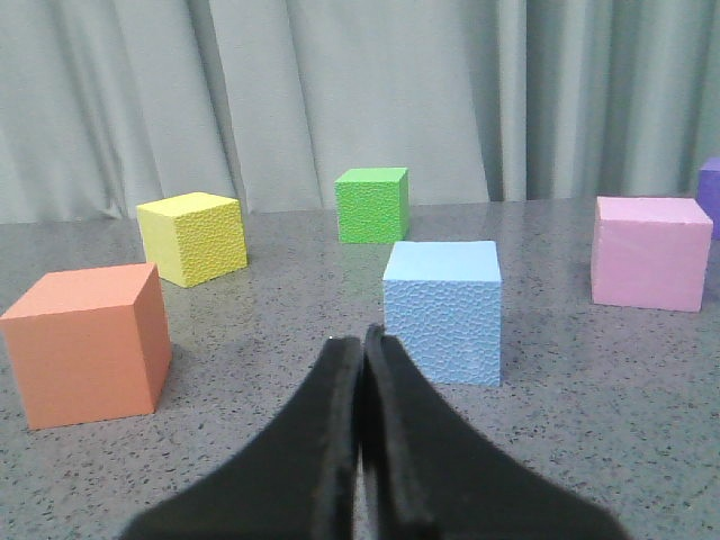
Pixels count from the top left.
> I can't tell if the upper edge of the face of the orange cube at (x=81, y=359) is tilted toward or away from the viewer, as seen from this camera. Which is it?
Toward the viewer
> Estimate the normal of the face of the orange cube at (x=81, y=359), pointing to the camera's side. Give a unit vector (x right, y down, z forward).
[0.17, 0.36, -0.92]
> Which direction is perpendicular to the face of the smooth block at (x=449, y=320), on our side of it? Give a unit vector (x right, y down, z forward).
[-0.19, 0.36, -0.91]
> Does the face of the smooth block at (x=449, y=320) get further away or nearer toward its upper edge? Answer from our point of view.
Nearer
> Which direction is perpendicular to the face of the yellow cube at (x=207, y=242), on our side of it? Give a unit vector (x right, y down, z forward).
[0.73, 0.22, -0.65]
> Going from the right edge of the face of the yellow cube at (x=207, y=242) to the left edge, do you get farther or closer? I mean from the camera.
Closer
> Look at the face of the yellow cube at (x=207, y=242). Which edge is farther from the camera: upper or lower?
The lower edge
